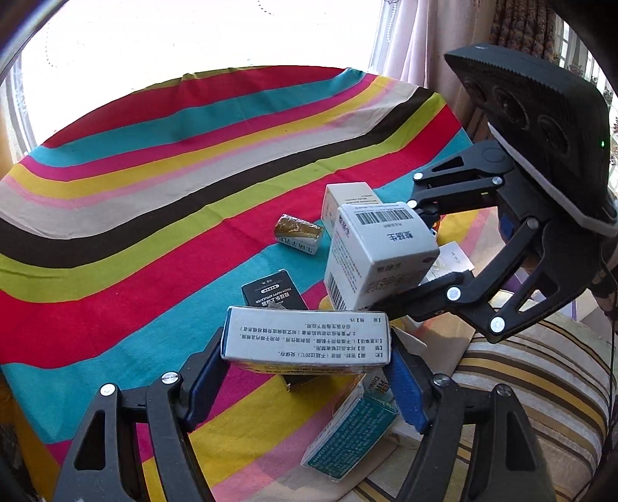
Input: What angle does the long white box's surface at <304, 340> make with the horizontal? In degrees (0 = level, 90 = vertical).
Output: 8°
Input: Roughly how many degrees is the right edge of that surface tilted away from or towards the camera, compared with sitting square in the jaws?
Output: 1° towards
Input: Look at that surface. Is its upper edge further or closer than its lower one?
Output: further
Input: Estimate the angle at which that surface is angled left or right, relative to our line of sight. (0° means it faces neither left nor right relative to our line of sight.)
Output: 0°
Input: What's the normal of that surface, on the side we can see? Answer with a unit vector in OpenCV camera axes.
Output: (0.02, -0.56, -0.83)
